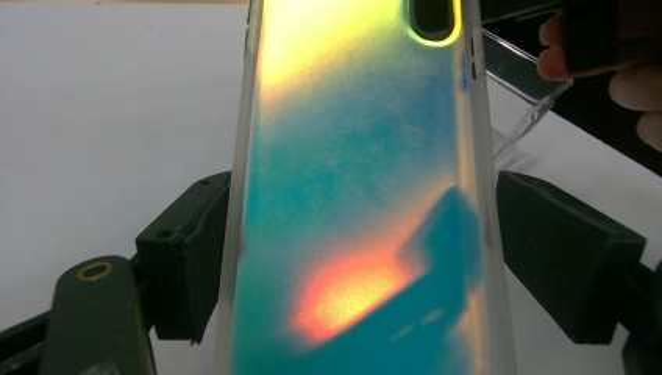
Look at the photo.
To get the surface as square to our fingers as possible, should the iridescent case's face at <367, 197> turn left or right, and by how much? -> turn it left by 3°
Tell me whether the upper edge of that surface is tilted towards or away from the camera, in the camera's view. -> away
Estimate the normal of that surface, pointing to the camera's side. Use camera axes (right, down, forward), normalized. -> x=0.05, y=-0.25, z=-0.97
